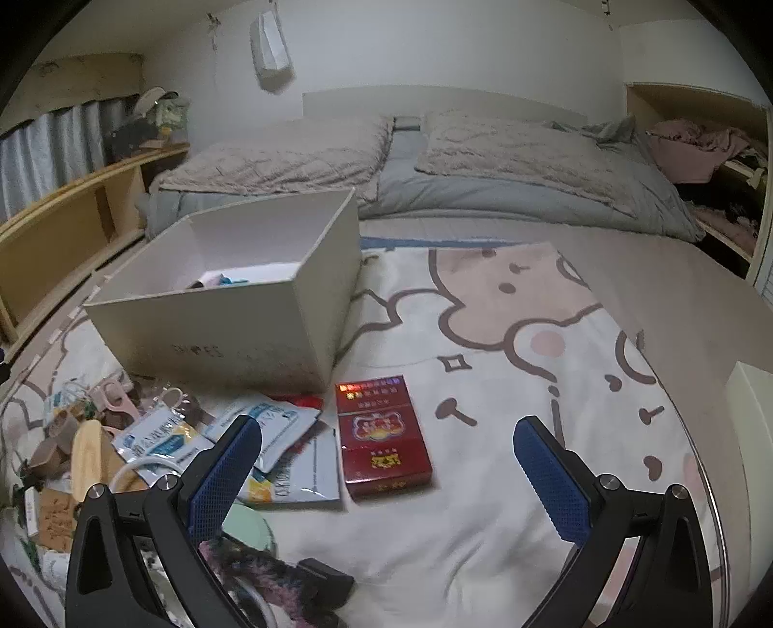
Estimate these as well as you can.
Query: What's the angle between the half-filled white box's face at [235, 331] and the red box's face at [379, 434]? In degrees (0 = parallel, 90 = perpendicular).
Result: 88 degrees
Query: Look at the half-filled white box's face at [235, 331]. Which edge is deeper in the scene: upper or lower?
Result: Lower
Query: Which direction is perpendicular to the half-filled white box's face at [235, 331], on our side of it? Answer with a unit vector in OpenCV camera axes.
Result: (-0.05, 0.61, -0.79)
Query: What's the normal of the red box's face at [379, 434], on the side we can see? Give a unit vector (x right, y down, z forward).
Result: (-0.04, -0.82, -0.57)
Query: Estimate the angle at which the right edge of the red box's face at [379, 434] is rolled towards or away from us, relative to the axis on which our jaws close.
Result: 2 degrees towards
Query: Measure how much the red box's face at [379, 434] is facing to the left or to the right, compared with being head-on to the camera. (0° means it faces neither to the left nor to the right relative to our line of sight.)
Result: 4 degrees left
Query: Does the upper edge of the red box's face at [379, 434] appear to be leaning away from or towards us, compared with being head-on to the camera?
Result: Away
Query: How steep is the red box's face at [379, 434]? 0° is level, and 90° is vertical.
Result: 2 degrees
